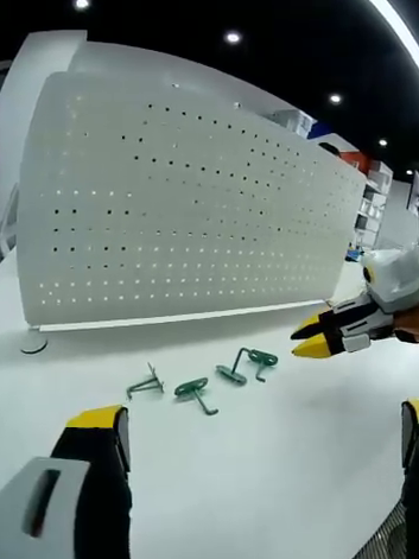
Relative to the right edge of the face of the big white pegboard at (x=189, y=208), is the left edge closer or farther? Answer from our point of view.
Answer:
closer
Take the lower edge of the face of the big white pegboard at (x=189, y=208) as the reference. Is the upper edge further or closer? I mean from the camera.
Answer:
closer
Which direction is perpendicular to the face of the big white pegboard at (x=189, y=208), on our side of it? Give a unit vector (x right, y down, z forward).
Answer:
(0.44, 0.37, -0.82)
